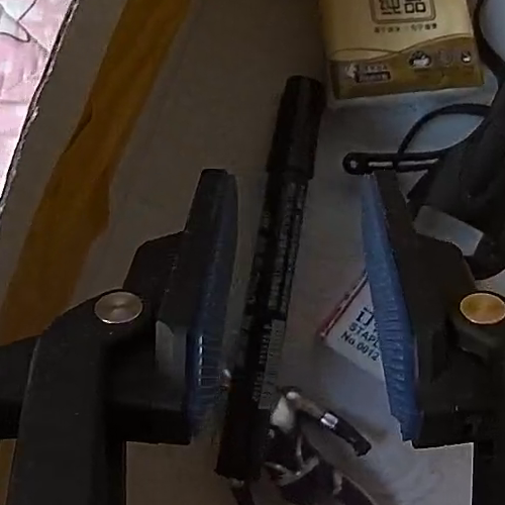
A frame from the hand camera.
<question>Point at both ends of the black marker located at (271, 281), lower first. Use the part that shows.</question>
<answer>(235, 482) and (306, 76)</answer>
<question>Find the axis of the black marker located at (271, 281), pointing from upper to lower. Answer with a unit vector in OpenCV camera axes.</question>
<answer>[-0.18, 0.97, -0.14]</answer>
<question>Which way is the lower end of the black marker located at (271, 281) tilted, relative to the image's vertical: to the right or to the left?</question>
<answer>left</answer>
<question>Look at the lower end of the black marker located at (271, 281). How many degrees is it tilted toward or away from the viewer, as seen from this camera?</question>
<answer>7° toward</answer>
